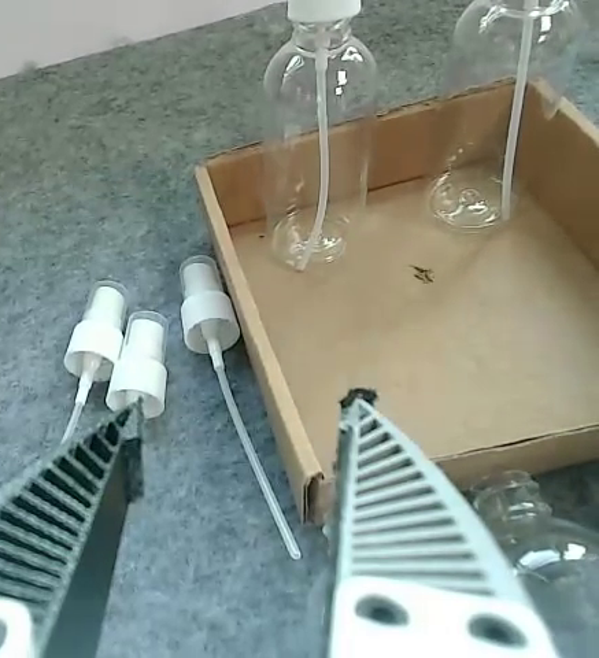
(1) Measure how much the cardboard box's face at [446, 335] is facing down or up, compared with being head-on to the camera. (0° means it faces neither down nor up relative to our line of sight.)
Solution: up by 35°
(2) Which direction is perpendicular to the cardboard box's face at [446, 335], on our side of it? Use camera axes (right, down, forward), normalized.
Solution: [0.01, -0.58, -0.82]
